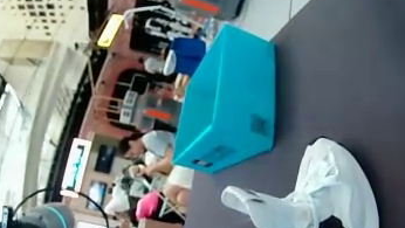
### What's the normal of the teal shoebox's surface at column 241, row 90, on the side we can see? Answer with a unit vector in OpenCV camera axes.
x=0.33, y=-0.38, z=-0.86

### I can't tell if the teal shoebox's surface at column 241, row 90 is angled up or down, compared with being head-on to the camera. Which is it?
Up

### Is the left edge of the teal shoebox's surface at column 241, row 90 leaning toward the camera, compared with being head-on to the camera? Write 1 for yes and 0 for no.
1

